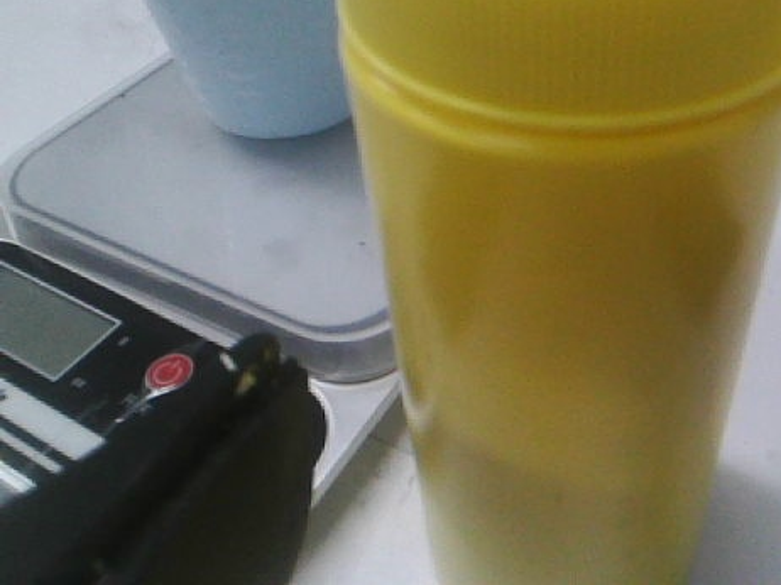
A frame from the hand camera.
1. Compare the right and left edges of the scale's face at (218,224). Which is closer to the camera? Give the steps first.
Normal (right, down, forward): x=-0.14, y=-0.64, z=-0.76
Result: Right
